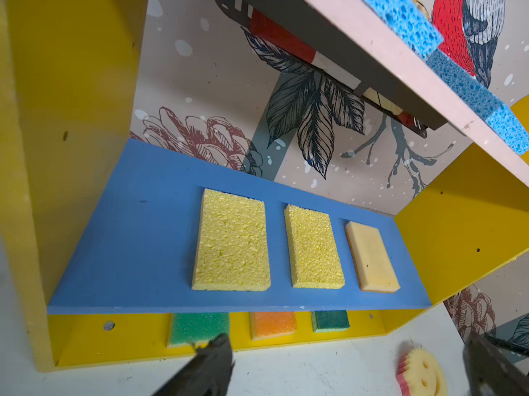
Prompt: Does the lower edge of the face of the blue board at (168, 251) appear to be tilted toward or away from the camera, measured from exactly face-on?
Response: Toward.

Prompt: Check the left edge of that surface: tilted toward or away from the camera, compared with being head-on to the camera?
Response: Toward.

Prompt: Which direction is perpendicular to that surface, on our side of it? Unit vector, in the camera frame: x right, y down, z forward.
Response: (0.37, -0.65, -0.66)

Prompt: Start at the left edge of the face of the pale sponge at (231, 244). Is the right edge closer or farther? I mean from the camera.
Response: Farther.

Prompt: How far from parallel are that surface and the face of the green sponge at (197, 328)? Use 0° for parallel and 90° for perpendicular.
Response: 6 degrees.

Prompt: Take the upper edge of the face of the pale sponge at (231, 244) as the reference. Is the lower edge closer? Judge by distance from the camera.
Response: Yes.

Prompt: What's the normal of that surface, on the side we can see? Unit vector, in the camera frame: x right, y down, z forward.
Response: (0.38, -0.65, -0.66)

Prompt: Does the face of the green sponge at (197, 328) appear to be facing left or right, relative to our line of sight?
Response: Right.

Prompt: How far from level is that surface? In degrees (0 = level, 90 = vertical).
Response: 6 degrees.

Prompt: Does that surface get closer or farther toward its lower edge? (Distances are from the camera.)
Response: Closer.

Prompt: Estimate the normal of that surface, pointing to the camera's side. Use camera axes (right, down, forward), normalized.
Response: (0.36, -0.57, -0.74)

